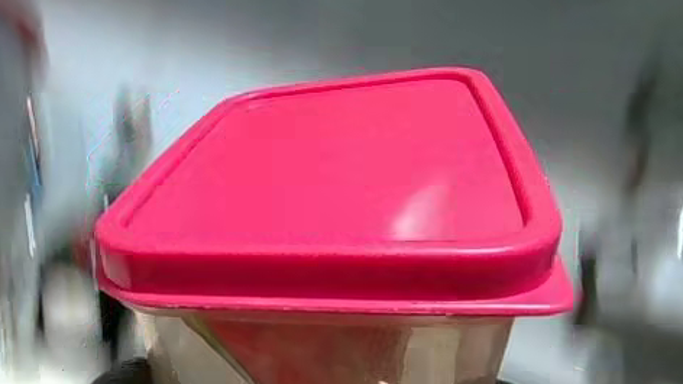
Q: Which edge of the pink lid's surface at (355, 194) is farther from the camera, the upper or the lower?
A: upper
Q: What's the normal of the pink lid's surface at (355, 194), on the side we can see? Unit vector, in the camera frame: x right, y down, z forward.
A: x=-0.06, y=-0.94, z=-0.34
